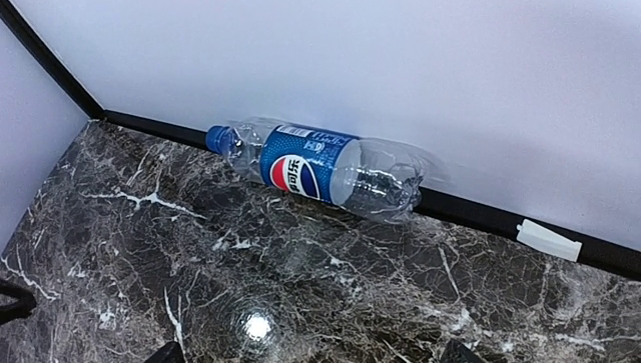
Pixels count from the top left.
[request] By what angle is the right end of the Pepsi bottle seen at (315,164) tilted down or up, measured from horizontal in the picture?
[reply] down by 15 deg
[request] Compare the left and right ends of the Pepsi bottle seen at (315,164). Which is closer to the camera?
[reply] right
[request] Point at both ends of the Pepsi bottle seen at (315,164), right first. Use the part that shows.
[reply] (423,194) and (206,136)
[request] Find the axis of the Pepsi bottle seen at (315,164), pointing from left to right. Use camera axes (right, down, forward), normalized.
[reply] (0.86, 0.25, -0.45)
